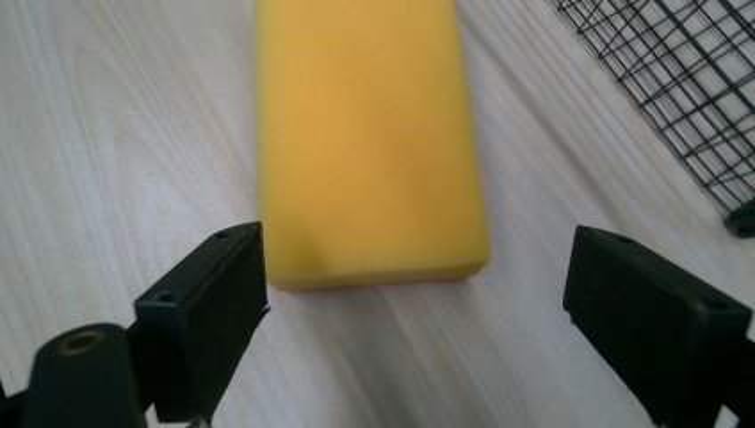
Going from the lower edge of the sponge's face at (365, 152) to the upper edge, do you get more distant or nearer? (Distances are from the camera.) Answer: More distant
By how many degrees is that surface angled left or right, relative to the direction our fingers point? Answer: Left by 1°
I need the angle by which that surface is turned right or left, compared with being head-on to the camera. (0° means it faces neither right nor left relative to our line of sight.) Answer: Left by 3°
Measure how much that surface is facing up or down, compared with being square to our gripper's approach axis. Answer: Up by 30°
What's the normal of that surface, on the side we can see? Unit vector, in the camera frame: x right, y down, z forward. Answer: x=-0.01, y=-0.20, z=-0.98
